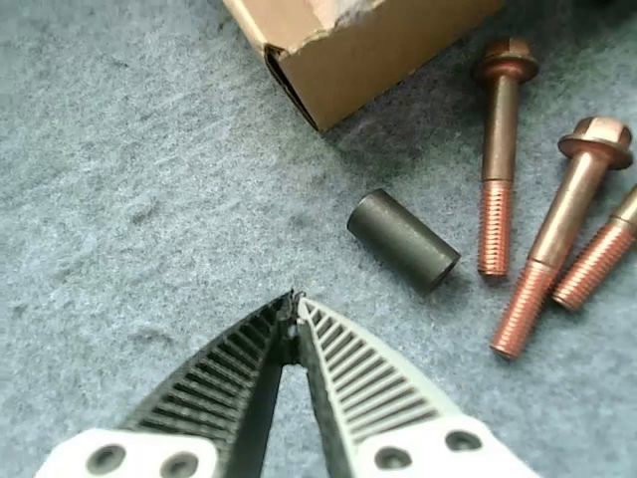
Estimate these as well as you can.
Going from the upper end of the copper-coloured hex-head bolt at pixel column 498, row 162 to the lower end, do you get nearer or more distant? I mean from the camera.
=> nearer
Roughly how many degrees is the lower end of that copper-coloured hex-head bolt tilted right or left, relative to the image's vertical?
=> 3° left
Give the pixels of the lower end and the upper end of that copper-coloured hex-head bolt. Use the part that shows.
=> column 492, row 275 and column 505, row 38
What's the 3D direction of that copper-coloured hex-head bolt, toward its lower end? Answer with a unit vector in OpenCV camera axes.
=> (-0.10, 0.99, -0.11)
